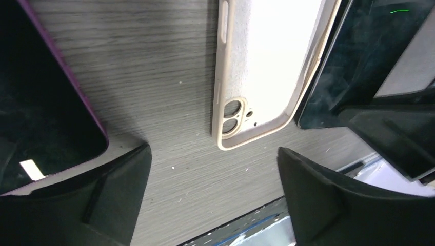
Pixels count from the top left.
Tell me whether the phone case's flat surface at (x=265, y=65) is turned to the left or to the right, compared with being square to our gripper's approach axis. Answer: right
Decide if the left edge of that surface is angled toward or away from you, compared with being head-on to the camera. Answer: toward
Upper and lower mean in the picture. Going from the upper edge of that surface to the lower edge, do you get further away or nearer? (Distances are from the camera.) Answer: further away
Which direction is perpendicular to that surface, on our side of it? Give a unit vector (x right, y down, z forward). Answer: x=0.47, y=0.62, z=-0.63
